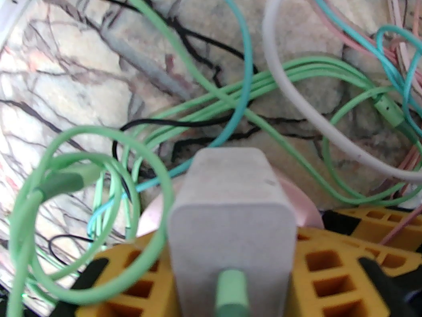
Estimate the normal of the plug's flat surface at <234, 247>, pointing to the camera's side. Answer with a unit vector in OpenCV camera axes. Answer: [-0.07, 0.28, -0.96]
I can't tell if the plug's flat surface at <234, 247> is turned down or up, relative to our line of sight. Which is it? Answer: Down
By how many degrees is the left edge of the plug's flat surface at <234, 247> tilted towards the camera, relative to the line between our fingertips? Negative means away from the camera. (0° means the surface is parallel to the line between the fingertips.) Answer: -2
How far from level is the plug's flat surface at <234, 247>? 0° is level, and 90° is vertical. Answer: 3 degrees
